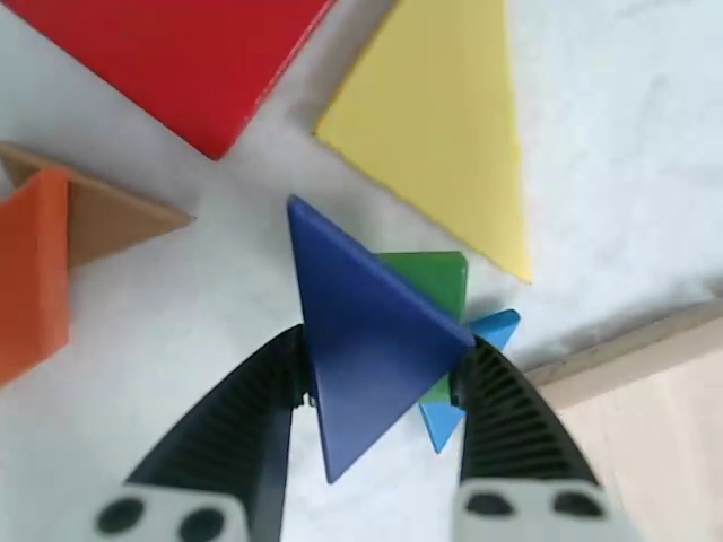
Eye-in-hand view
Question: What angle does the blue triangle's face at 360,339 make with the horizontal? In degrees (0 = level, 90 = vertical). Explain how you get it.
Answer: Normal (right, down, forward): (-0.03, 0.38, -0.92)
Up: (0.07, 0.30, -0.95)
Result: 8 degrees.

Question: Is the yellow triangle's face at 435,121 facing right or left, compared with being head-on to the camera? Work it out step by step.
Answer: Normal (right, down, forward): (0.10, 0.32, -0.94)
Result: Right.

